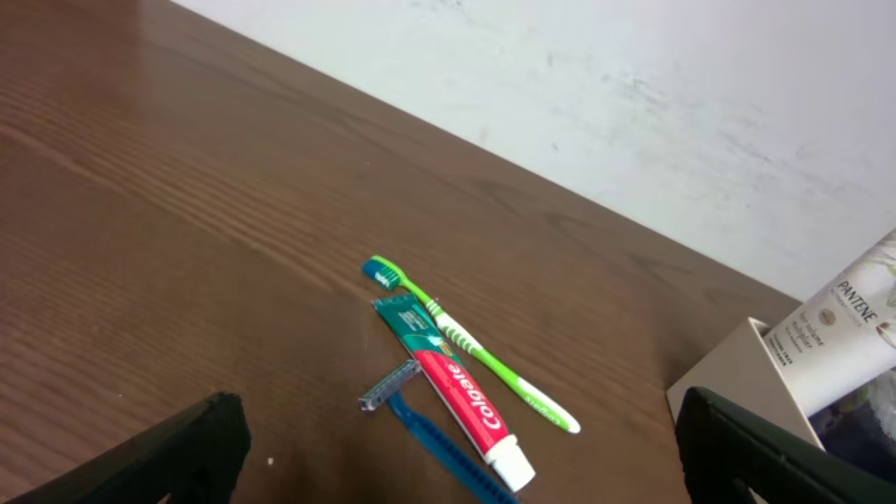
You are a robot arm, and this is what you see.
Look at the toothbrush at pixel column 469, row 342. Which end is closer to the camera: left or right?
Right
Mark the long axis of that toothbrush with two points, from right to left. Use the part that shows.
column 576, row 435 and column 372, row 256
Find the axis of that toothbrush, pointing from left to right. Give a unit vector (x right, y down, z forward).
(0.73, 0.60, -0.32)
